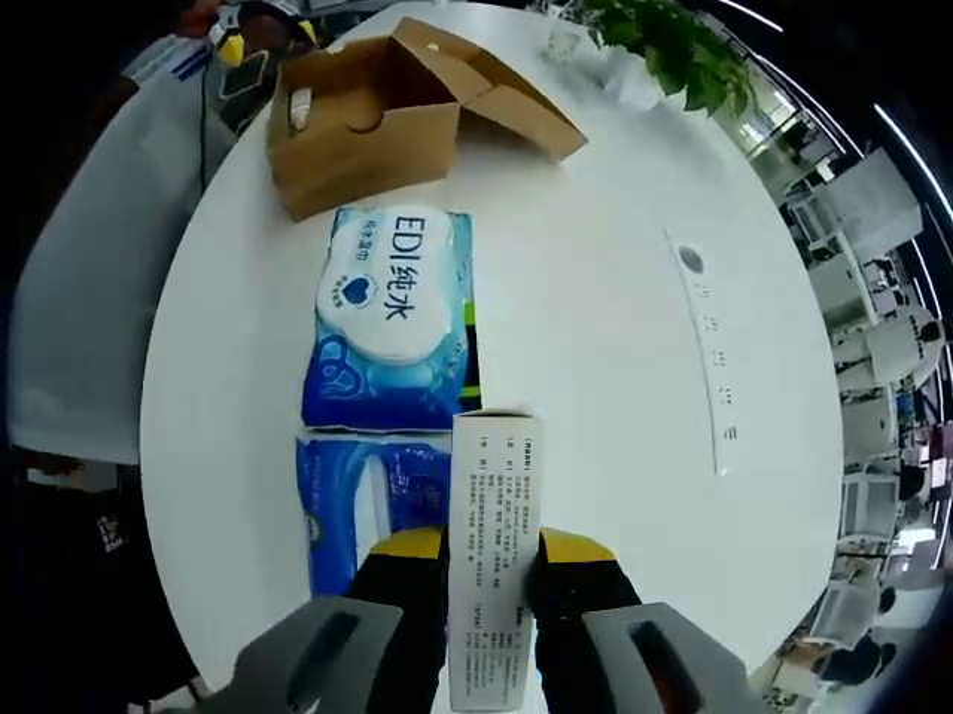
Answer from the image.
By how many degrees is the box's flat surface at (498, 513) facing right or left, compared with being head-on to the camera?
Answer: 4° right.
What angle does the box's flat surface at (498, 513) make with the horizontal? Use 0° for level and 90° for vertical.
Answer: 10°.
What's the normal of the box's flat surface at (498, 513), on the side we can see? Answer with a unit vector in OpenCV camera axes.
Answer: x=0.01, y=-0.35, z=-0.94
